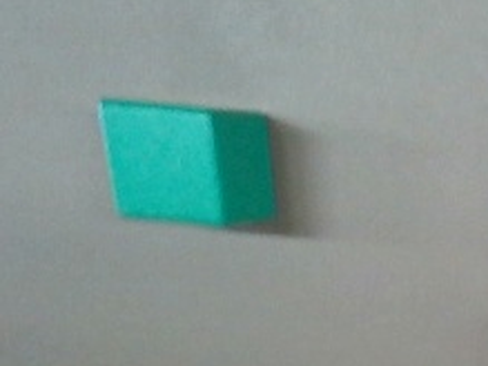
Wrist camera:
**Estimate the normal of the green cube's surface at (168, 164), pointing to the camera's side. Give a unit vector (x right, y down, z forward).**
(-0.41, 0.06, -0.91)

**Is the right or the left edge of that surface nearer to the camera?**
Right.

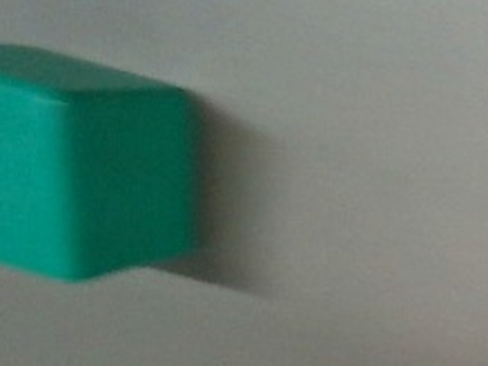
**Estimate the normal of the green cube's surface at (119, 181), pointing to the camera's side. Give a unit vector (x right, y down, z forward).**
(0.80, 0.18, -0.57)

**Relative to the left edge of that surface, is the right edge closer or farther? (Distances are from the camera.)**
Farther.

